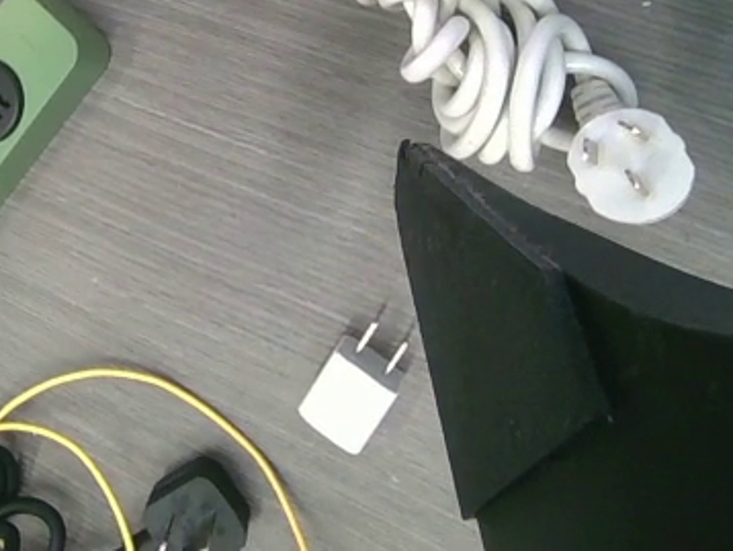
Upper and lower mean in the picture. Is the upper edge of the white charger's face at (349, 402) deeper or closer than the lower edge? closer
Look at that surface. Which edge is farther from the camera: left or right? the left edge
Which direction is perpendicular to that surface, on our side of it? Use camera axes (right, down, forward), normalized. [-0.13, 0.20, -0.97]
